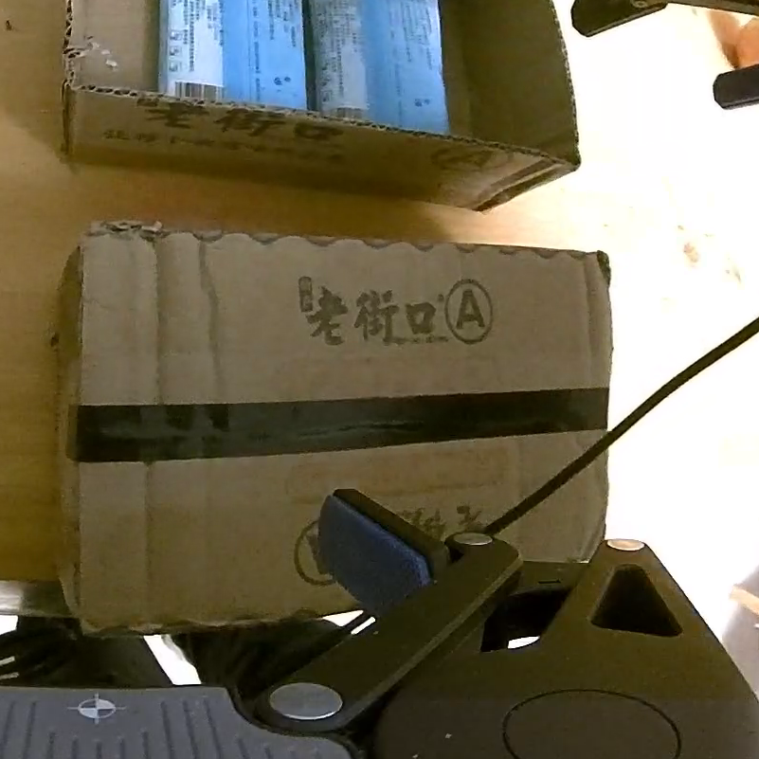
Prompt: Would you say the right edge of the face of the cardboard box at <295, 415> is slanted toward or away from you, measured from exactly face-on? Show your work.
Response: Normal (right, down, forward): [0.48, -0.03, -0.88]
Result: Away.

